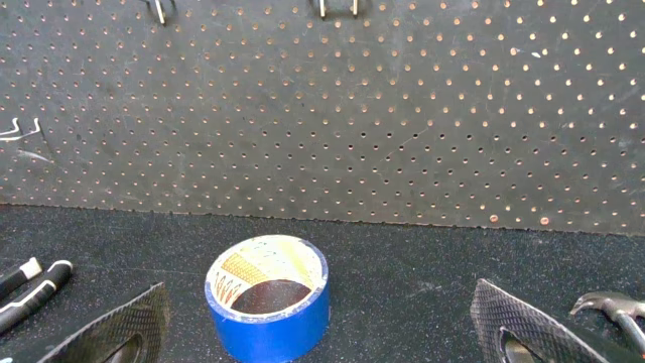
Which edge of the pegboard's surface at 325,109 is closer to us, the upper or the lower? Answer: upper
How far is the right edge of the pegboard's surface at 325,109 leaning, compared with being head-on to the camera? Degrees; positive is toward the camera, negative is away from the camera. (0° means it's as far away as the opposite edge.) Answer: 8
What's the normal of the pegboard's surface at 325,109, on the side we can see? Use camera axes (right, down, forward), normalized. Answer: (-0.14, 0.42, -0.90)
